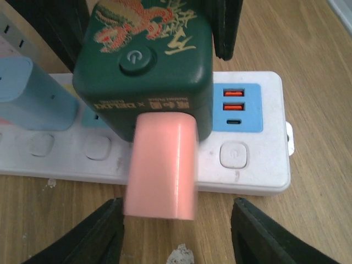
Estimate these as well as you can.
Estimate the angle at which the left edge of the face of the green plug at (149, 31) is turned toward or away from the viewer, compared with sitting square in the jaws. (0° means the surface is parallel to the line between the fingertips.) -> Away by 7 degrees.
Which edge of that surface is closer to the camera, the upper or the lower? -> Lower.
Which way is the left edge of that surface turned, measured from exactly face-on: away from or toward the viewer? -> Away.
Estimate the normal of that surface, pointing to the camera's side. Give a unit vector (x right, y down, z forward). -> x=-0.13, y=-0.36, z=-0.92
